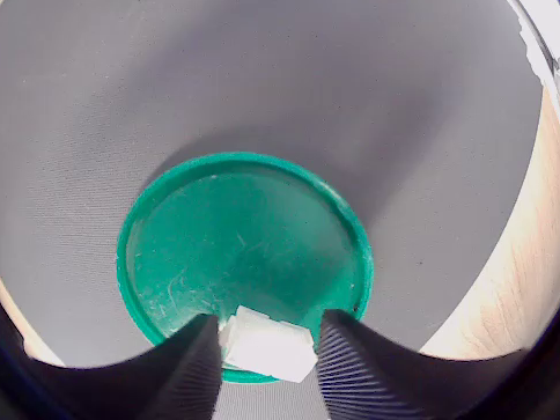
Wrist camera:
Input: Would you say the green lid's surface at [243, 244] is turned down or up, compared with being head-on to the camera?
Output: Down
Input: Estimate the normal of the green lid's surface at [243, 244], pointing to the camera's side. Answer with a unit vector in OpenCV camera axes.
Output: x=0.15, y=0.07, z=-0.99
